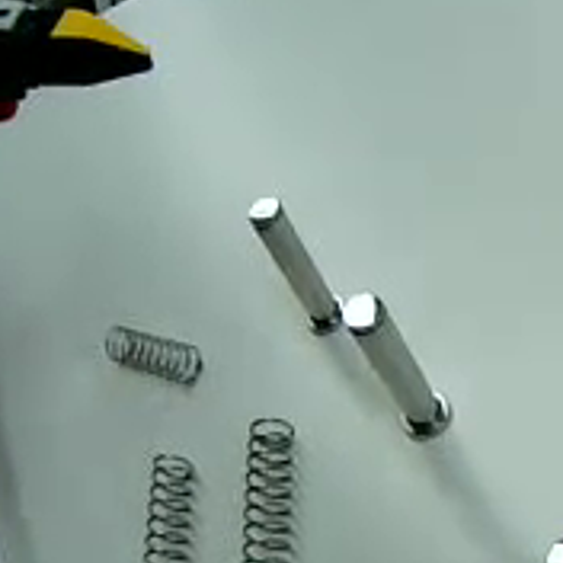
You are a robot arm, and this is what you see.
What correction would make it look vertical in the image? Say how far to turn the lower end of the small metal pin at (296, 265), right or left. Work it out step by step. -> Ends: lower (336, 327); upper (257, 201)
Result: Turn it left by 32 deg
